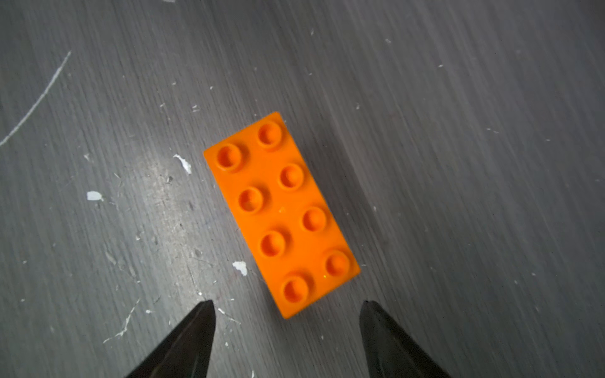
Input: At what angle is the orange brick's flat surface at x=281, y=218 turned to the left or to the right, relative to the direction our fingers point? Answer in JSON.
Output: {"direction": "right", "degrees": 2}
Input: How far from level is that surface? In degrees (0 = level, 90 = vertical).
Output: 1°
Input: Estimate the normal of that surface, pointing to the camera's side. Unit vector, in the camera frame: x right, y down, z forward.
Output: [0.05, -0.10, -0.99]
